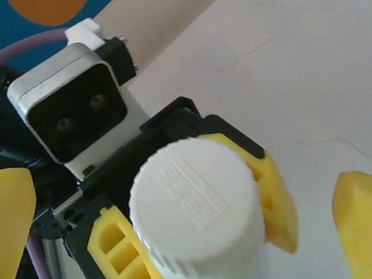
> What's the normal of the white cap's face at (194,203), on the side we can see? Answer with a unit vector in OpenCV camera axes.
[-0.14, -0.56, -0.81]
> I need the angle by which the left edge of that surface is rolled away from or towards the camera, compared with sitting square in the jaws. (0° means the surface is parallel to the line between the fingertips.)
9° away
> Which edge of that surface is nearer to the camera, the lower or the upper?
lower
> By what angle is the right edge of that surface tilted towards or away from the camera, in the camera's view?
8° towards
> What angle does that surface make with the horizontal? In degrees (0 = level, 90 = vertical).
25°
